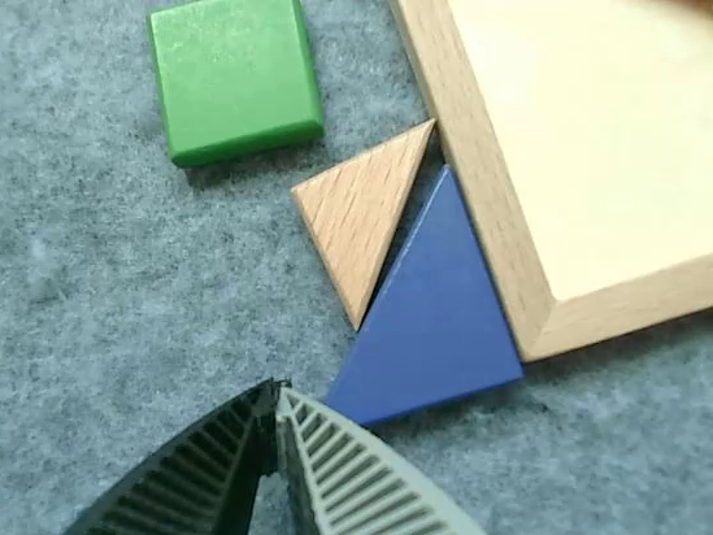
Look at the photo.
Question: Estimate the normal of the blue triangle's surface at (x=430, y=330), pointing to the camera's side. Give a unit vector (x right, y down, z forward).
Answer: [-0.01, -0.16, -0.99]

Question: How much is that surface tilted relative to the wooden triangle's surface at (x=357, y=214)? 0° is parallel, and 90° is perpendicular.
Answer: 1°

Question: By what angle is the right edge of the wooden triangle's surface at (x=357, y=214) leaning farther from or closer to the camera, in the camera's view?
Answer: 1° closer

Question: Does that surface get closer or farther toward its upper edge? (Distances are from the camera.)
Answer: Farther

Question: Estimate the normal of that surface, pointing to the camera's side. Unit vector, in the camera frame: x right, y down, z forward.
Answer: [-0.01, -0.17, -0.99]

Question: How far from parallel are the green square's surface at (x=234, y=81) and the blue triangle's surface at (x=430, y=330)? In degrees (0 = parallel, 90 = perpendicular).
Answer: 1°

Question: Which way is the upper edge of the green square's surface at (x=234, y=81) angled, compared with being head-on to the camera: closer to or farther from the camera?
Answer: Farther

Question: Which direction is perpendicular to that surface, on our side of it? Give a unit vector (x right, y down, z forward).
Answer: [-0.01, -0.14, -0.99]

